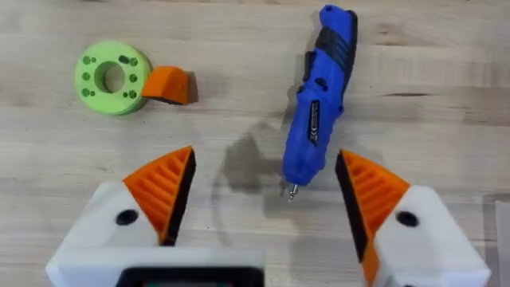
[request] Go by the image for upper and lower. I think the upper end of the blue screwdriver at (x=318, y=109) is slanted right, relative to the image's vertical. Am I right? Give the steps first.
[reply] Ends: upper (x=348, y=8); lower (x=290, y=201)
Result: Yes
